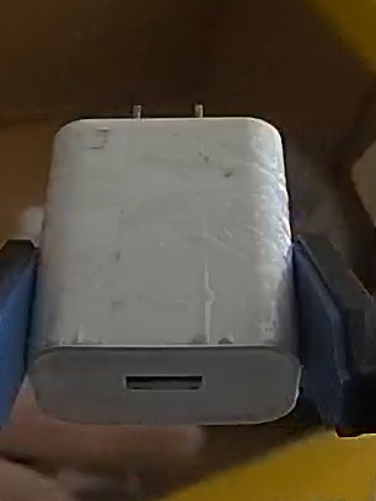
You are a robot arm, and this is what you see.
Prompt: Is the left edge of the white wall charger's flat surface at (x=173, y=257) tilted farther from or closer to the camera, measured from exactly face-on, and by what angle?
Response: 0°

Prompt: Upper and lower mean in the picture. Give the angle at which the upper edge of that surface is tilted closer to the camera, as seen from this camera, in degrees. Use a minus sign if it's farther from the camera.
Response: -34

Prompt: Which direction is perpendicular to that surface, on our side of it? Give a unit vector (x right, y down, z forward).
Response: x=0.00, y=-0.56, z=-0.83

